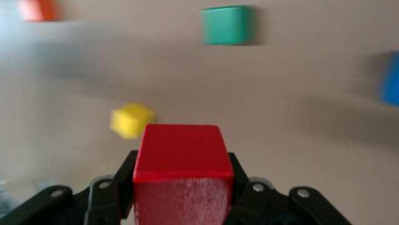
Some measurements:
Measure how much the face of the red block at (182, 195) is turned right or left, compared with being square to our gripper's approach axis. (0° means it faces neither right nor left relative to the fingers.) Right by 4 degrees.
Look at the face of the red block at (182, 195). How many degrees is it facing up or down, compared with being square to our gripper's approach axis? Down by 9 degrees.
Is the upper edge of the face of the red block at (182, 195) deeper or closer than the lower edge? Closer.
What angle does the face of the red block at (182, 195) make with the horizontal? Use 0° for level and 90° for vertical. 36 degrees.
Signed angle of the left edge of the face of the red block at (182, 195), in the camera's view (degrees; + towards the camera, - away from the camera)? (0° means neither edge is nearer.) 2
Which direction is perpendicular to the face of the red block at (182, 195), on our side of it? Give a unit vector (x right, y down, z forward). (0.08, 0.41, -0.91)
